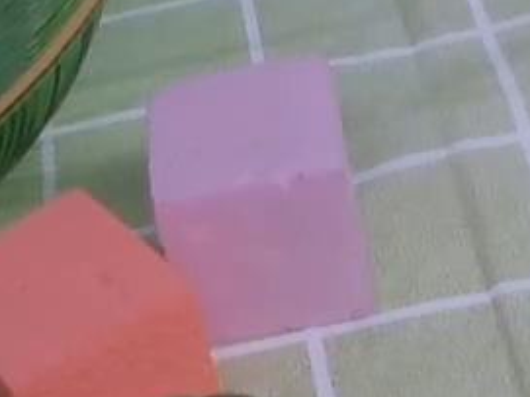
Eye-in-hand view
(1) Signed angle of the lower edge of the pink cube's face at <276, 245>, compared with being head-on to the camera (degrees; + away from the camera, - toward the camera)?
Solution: 40
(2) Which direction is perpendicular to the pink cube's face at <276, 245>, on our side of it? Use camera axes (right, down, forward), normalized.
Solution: [0.11, 0.62, -0.78]
